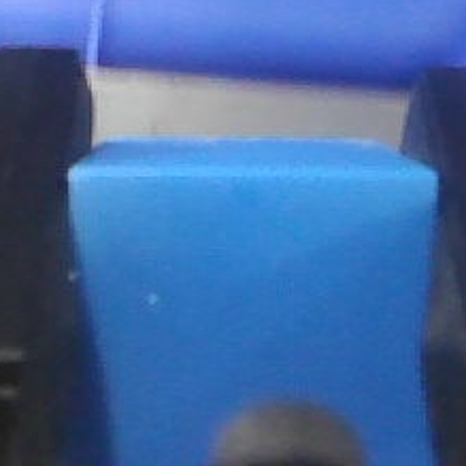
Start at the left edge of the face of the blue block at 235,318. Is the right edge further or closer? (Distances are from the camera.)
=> Further
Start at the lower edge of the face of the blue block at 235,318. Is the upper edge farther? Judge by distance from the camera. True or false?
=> False
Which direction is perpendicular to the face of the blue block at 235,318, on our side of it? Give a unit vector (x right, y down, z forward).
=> x=0.19, y=0.33, z=-0.92
